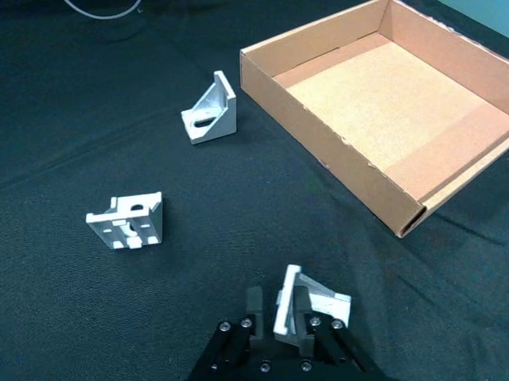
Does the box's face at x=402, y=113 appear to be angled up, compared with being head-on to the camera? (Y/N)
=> Y
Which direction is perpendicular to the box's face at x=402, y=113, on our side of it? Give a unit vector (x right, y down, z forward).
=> x=0.05, y=-0.55, z=-0.83
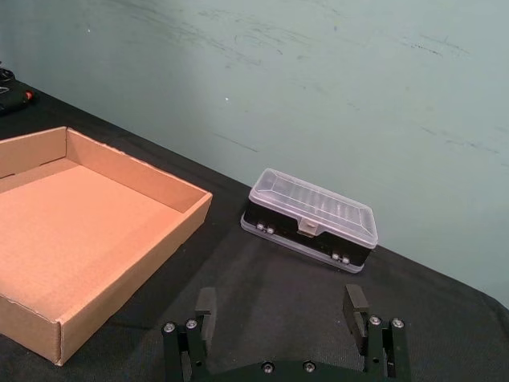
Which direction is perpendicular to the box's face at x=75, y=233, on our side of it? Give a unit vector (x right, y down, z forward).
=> x=0.31, y=-0.84, z=-0.45
